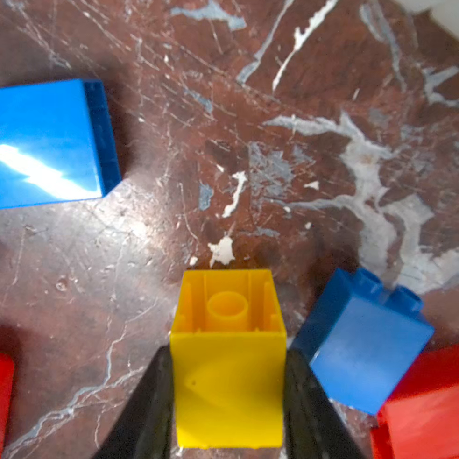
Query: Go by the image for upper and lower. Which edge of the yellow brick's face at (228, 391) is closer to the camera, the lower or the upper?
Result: upper
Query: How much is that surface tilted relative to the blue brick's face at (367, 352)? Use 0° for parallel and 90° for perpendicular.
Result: 1°
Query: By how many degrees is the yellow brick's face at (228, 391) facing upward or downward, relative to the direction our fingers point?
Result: 12° up
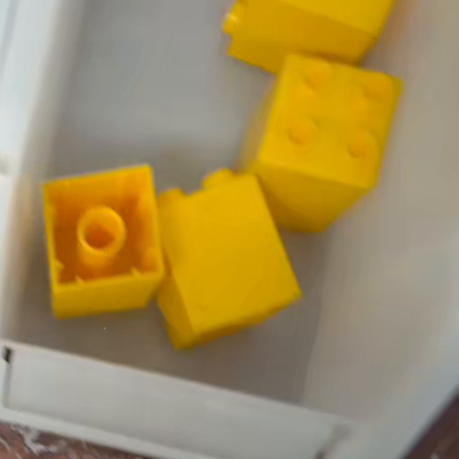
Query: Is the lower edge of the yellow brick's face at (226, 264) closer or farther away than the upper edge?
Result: closer
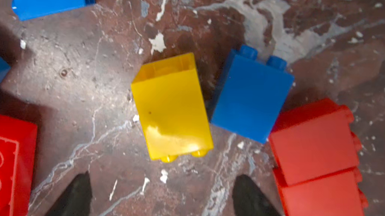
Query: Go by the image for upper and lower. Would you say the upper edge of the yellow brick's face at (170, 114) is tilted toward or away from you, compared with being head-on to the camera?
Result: toward
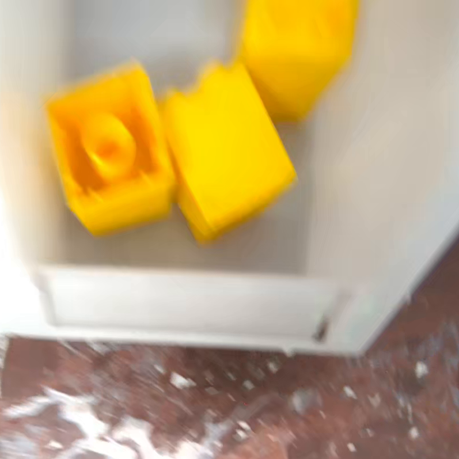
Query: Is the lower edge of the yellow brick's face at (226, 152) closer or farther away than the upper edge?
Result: closer
